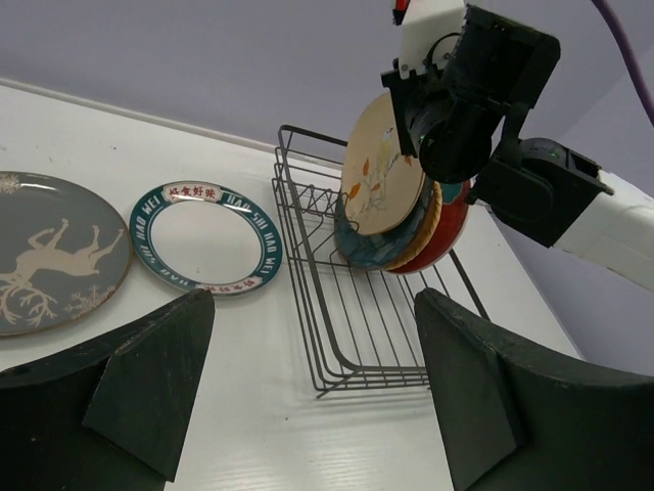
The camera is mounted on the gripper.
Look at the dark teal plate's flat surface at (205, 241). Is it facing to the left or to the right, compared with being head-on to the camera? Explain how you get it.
Normal (right, down, forward): [0.43, -0.62, -0.66]
Result: To the right.
